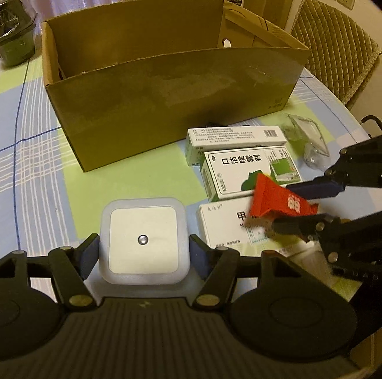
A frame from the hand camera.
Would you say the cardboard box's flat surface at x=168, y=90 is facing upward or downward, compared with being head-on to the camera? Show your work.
Normal (right, down, forward): x=0.45, y=0.83, z=-0.32
Result: Down.
